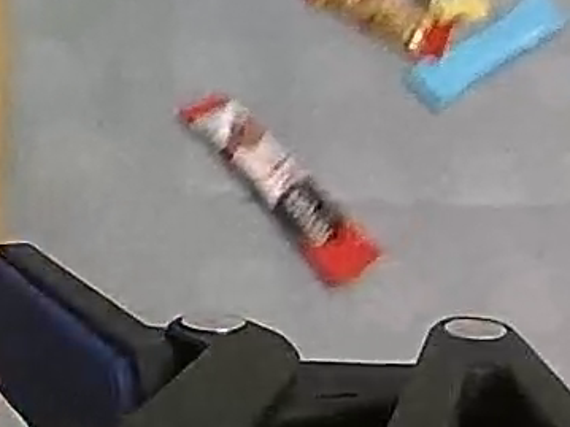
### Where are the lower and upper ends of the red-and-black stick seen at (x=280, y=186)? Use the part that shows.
(x=363, y=279) and (x=195, y=94)

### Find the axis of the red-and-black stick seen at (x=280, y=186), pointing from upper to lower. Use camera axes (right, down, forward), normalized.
(0.64, 0.68, -0.37)

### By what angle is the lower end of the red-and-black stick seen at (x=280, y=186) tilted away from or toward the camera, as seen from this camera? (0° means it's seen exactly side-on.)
23 deg toward.

